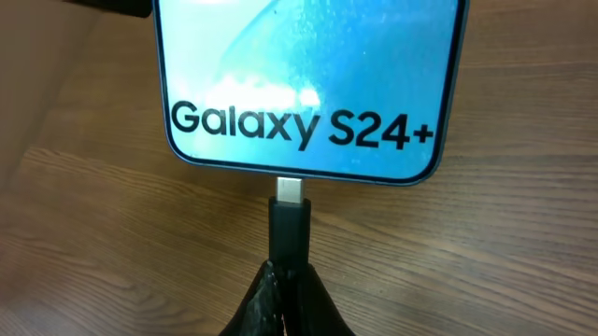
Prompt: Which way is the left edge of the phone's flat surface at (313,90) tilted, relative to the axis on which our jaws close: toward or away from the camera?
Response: Away

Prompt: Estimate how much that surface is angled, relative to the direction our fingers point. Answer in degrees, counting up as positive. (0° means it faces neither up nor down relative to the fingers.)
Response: 9

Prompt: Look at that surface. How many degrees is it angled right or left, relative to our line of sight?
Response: Left by 7 deg

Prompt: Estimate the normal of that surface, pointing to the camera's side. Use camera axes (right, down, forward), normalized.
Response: x=-0.17, y=0.27, z=-0.95

